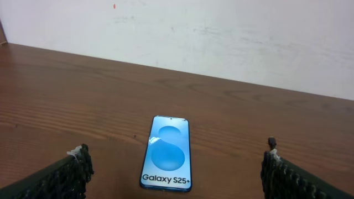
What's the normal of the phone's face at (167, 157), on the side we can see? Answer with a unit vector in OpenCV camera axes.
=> x=0.14, y=-0.84, z=-0.53
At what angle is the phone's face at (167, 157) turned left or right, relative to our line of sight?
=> 8° right
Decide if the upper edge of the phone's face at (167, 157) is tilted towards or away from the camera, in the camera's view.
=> away
